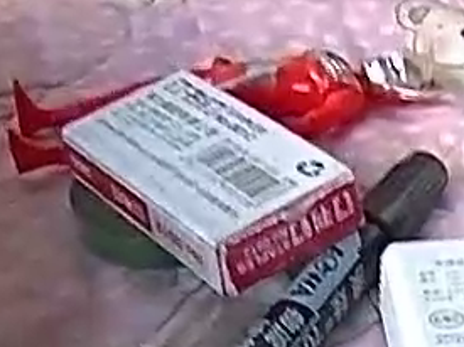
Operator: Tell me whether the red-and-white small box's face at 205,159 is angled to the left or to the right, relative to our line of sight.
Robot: Left.
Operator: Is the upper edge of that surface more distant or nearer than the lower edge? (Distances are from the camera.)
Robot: More distant.
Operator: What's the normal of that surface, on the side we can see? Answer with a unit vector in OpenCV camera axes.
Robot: (-0.14, -0.81, -0.57)
